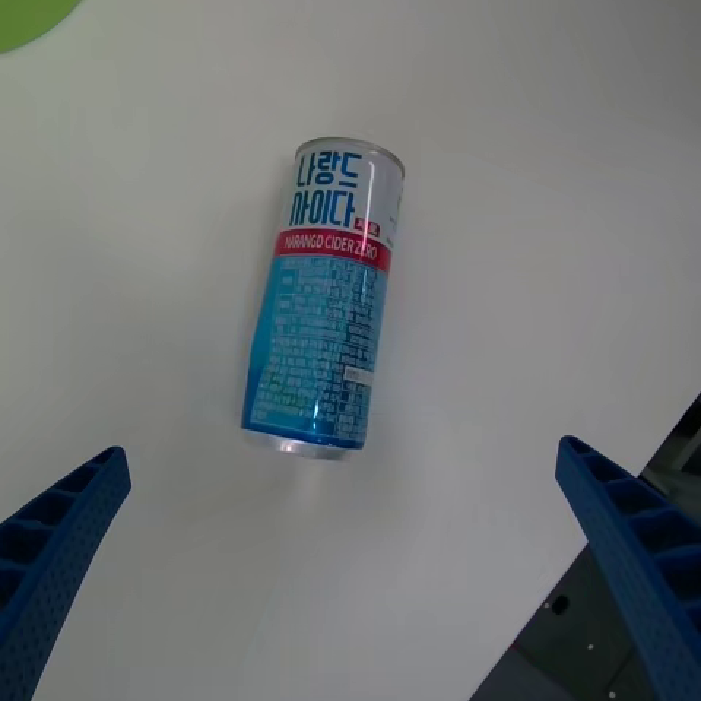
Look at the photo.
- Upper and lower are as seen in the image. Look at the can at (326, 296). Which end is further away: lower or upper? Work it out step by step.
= Ends: upper (356, 139); lower (296, 454)
Axis, lower to upper (right, down, forward): (0.17, -0.98, 0.09)
Result: upper
